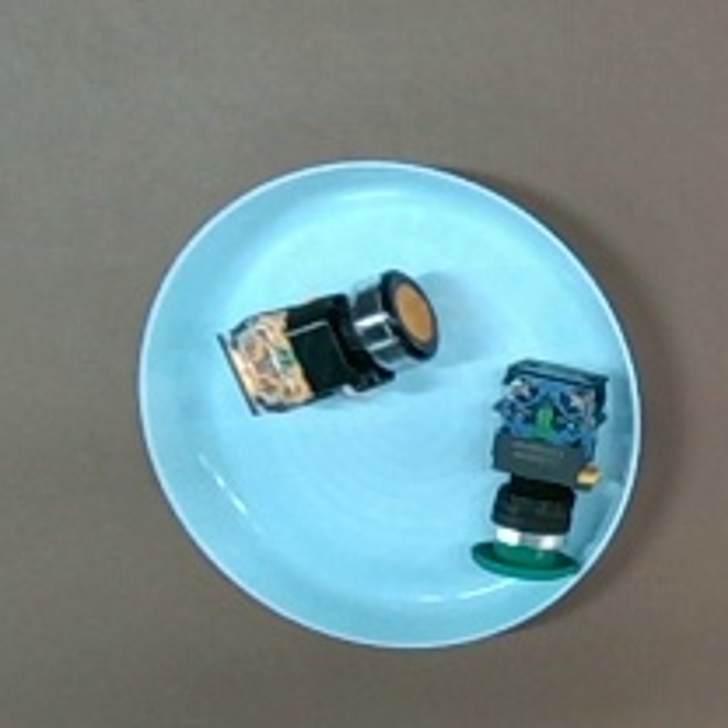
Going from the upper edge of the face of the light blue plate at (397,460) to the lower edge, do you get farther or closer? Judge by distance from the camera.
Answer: farther
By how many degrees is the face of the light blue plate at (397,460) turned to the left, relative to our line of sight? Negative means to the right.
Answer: 22
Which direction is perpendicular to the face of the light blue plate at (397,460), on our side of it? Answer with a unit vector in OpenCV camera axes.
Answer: [-0.39, 0.13, -0.91]
